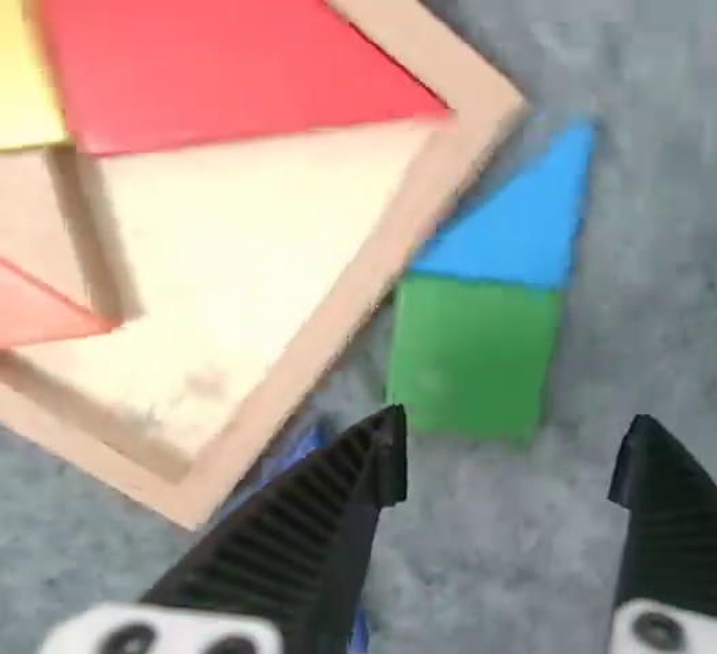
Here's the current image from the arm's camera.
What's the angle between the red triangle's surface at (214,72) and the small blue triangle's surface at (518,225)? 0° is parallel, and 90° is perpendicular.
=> 3 degrees
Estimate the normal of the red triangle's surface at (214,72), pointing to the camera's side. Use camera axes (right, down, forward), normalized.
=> (-0.05, 0.30, -0.95)
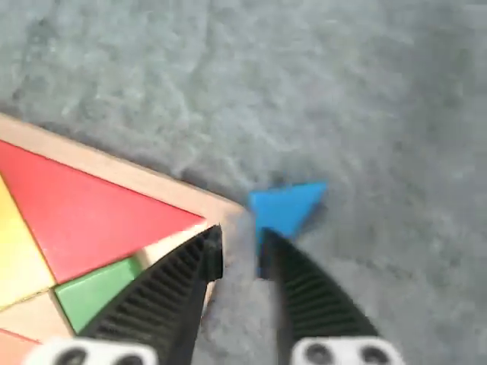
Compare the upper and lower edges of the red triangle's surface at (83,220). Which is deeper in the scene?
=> Lower
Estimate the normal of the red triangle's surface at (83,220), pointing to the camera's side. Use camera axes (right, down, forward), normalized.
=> (0.06, 0.08, -1.00)
